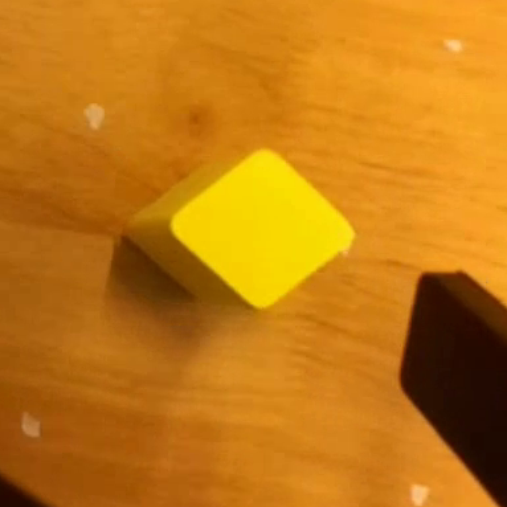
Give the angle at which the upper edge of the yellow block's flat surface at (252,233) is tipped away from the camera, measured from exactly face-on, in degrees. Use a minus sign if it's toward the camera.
4
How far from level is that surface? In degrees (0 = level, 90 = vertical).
3°
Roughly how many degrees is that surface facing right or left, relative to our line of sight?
right by 23°
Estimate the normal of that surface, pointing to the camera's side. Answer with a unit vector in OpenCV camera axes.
(0.40, -0.04, -0.92)
